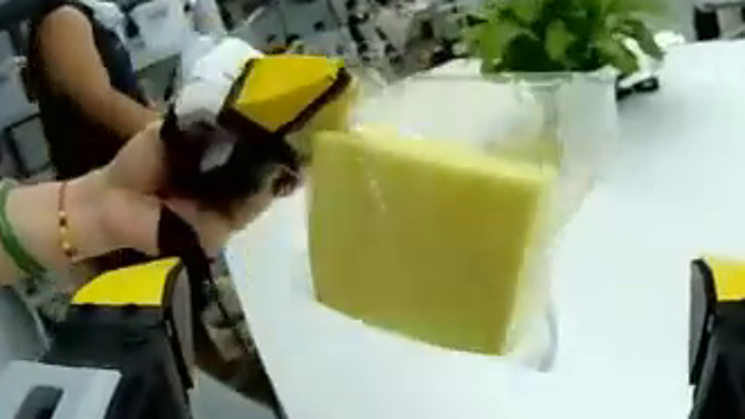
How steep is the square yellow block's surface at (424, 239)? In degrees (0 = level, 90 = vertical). 68 degrees
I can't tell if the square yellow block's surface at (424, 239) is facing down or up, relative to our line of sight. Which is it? down
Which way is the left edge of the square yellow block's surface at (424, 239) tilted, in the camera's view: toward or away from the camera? away
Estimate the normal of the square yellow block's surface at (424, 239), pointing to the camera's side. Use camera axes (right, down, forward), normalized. x=-0.56, y=0.17, z=-0.81
